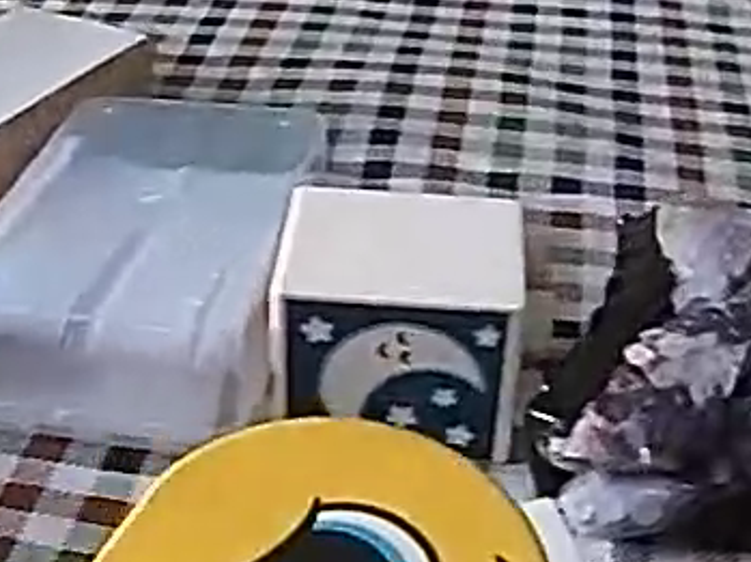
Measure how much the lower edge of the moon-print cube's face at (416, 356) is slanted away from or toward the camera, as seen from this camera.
Away by 35 degrees.
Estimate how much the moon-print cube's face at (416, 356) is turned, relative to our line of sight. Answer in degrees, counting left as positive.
3
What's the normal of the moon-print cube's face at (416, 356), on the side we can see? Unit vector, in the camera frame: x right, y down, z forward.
x=-0.07, y=0.53, z=-0.84
